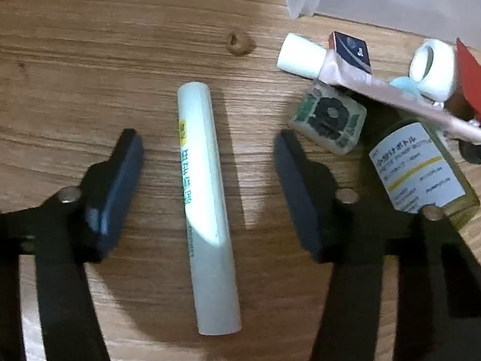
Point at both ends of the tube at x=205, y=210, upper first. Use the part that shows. x=191, y=81 and x=221, y=335
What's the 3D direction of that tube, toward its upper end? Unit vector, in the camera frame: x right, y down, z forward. x=-0.16, y=-0.95, z=0.28
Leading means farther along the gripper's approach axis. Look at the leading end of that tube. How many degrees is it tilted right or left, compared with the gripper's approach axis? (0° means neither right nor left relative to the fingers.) Left by 8 degrees
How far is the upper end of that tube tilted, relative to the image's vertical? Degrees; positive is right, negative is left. -7
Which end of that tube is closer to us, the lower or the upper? Lower
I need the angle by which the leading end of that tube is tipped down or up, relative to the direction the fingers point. Up by 35 degrees
